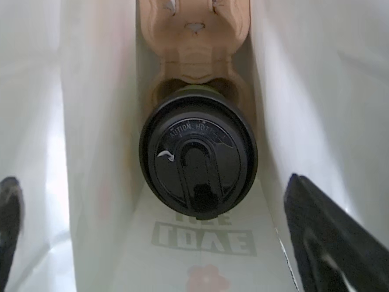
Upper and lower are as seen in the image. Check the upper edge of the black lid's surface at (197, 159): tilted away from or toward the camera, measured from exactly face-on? Toward the camera.
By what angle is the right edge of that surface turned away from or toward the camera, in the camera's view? 4 degrees away from the camera.
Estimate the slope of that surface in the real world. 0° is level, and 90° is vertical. 6 degrees.
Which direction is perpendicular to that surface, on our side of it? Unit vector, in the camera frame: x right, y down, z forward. x=0.06, y=0.33, z=-0.94
